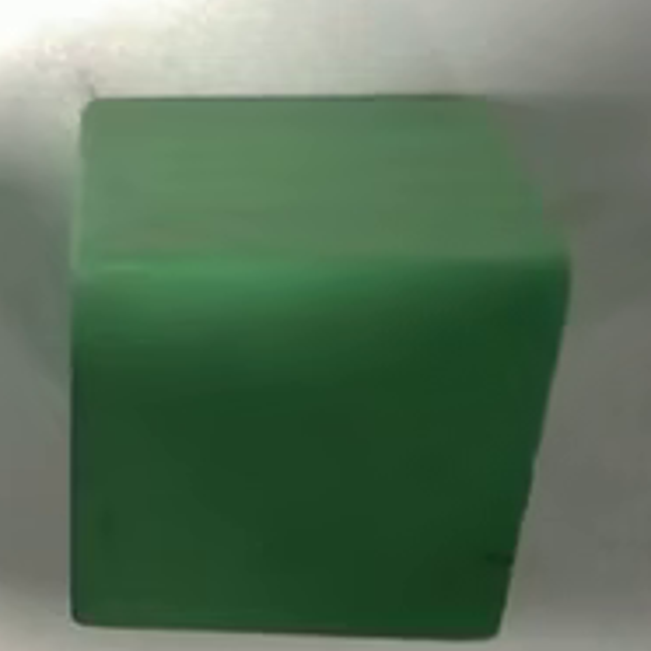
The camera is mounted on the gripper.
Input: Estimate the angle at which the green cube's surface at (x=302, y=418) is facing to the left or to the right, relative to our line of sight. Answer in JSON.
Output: {"direction": "right", "degrees": 7}
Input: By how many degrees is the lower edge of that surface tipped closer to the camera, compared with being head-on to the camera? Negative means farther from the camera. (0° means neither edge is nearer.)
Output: -28
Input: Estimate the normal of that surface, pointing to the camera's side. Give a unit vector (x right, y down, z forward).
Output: (0.13, 0.41, -0.90)
